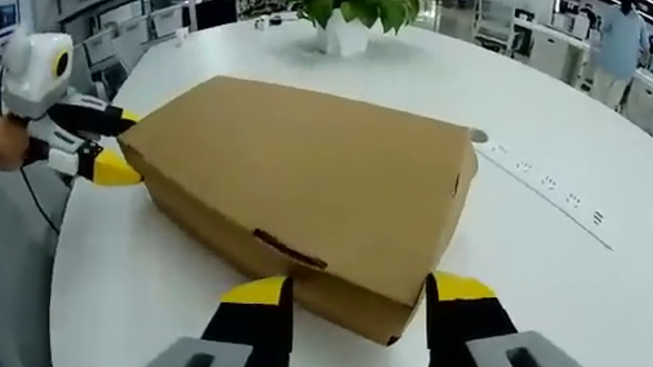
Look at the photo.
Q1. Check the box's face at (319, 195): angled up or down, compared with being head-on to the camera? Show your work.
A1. Normal (right, down, forward): [-0.08, -0.73, -0.68]
Result: Up

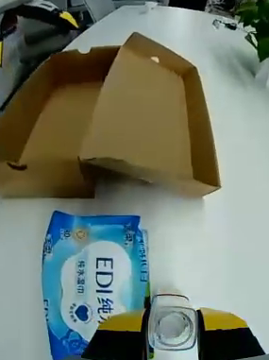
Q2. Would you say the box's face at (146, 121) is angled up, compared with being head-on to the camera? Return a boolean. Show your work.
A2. Normal (right, down, forward): [0.48, -0.42, -0.77]
Result: True

